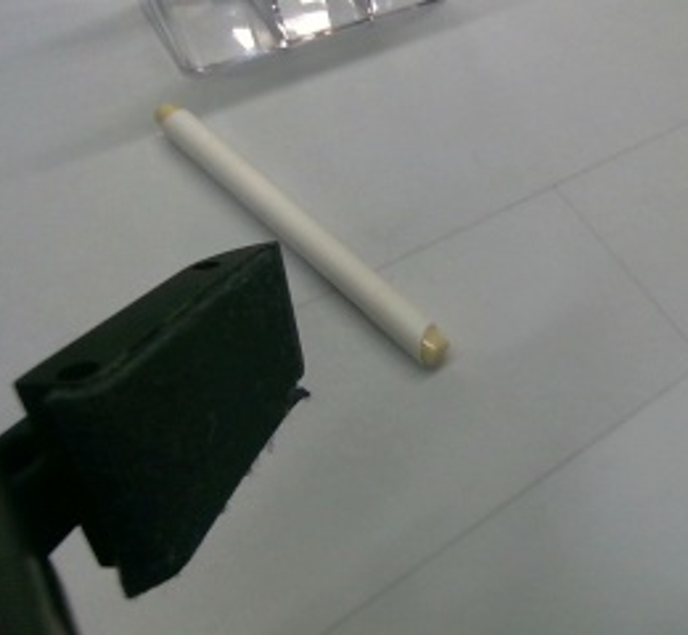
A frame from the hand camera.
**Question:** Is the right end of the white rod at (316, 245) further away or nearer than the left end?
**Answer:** nearer

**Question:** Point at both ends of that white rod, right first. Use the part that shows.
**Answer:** (443, 357) and (159, 107)

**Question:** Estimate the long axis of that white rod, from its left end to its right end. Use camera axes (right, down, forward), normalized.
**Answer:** [0.64, 0.61, -0.47]

